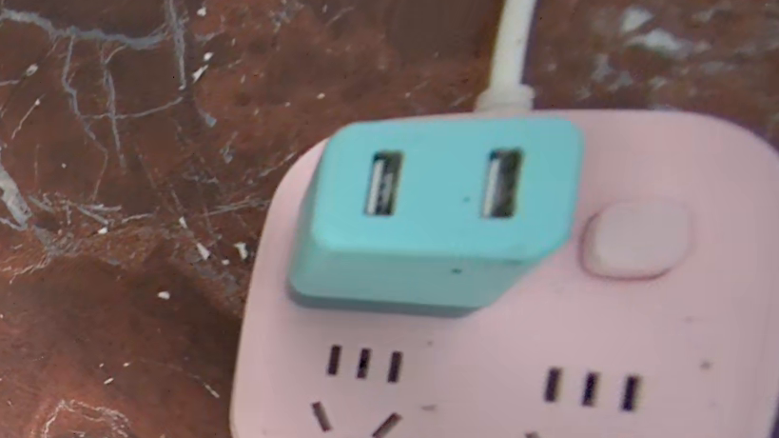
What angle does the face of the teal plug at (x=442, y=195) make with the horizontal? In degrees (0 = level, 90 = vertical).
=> 1°
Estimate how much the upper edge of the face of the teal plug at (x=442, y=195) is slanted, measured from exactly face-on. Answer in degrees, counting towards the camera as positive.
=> -20
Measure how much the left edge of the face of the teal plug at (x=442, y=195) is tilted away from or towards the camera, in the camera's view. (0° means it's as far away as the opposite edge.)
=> towards by 13°
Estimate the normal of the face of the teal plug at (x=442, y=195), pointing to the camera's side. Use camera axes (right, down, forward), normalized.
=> [0.17, -0.32, -0.93]
